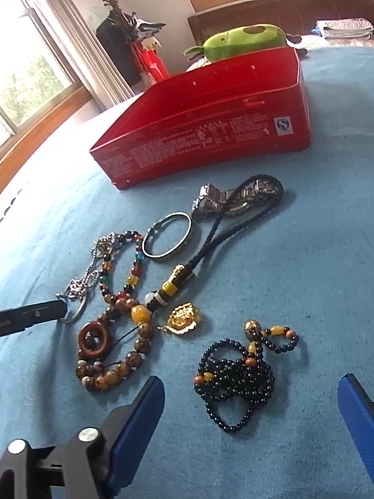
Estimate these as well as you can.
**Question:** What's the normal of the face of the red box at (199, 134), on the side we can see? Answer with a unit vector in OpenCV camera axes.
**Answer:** [-0.23, 0.79, -0.57]

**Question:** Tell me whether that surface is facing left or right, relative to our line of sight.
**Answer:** left

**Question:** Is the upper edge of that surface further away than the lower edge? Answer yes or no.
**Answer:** no

